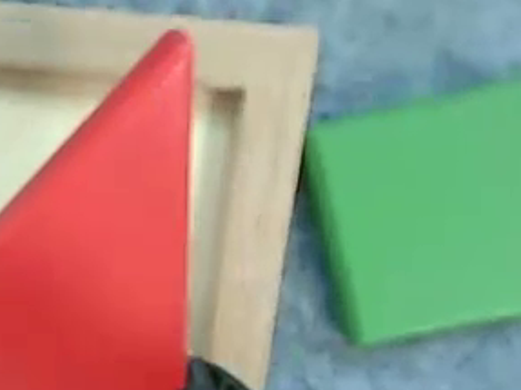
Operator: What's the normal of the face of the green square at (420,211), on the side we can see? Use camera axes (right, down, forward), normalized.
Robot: (0.11, 0.02, -0.99)
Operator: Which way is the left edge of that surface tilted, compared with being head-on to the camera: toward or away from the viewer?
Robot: toward the viewer
